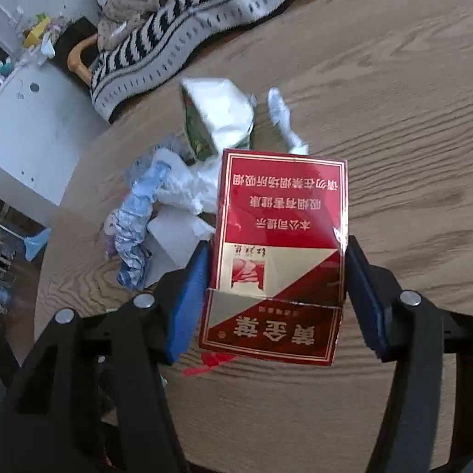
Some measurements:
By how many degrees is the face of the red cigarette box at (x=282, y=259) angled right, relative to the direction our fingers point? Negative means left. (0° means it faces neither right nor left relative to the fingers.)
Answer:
-4
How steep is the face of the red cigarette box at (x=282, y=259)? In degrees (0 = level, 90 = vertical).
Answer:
31°
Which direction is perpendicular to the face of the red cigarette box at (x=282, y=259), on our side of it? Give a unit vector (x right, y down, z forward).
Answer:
[-0.20, -0.06, -0.98]
